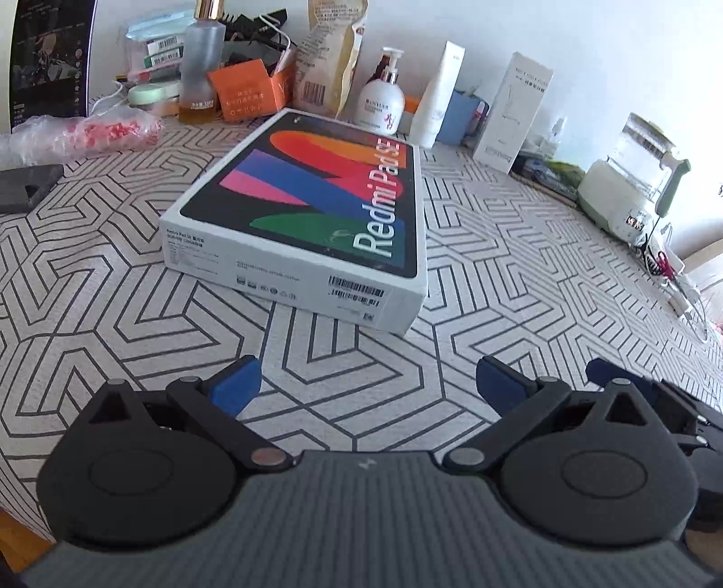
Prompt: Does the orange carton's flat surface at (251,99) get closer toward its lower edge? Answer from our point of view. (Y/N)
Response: N

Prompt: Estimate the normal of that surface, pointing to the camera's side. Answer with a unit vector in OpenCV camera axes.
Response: [0.05, 0.75, -0.66]

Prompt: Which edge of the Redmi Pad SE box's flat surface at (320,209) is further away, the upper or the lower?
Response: The upper edge

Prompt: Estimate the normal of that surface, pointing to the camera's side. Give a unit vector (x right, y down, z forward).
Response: [0.26, -0.67, -0.70]

